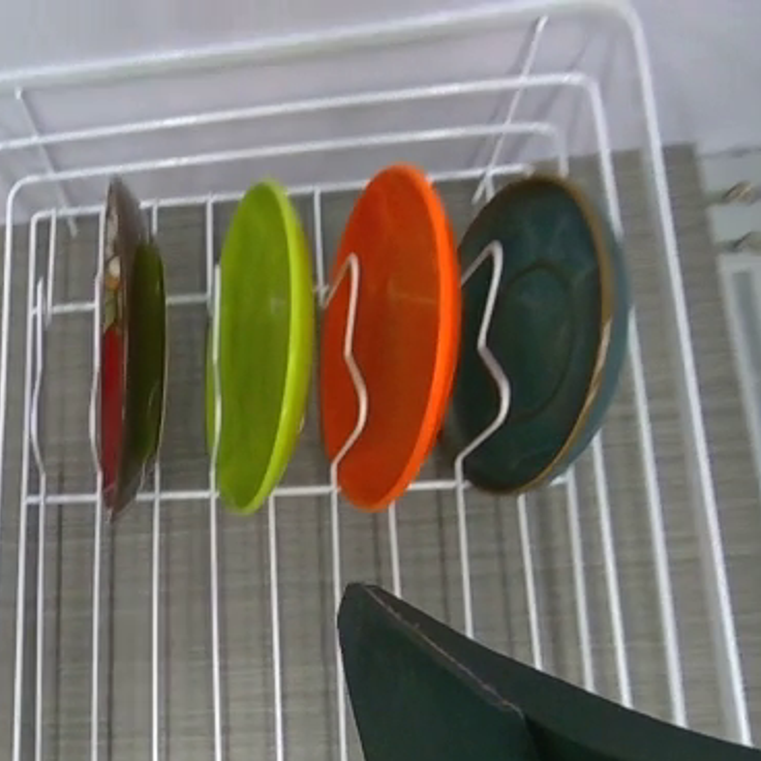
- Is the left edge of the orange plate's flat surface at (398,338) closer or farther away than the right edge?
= farther away
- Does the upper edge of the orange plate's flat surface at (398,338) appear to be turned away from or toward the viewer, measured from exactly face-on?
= away from the viewer
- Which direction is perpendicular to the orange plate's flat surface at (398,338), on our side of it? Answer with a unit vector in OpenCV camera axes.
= [-0.94, -0.07, -0.34]
